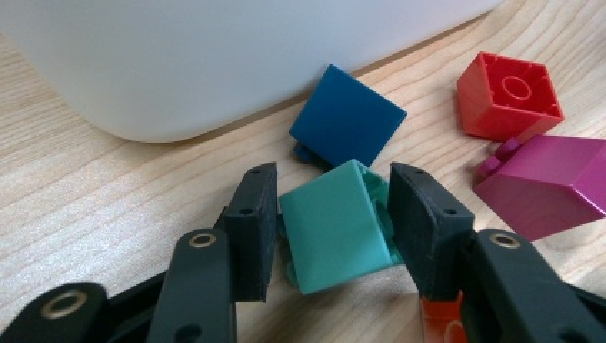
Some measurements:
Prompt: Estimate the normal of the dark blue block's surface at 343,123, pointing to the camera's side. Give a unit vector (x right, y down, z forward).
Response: [-0.28, 0.12, -0.95]

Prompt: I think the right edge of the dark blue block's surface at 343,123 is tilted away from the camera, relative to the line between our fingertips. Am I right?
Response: No.

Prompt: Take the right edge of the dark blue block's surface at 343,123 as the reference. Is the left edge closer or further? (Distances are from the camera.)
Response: Further.

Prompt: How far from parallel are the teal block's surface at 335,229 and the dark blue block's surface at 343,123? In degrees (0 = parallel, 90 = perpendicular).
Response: 26°.

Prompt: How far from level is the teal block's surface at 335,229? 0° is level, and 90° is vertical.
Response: 39°.

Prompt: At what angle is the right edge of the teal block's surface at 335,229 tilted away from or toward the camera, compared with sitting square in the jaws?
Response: Toward by 30°.

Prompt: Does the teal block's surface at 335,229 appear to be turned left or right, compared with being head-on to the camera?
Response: Left.

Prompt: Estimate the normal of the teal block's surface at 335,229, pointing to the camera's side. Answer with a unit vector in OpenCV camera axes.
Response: [-0.50, -0.26, -0.83]

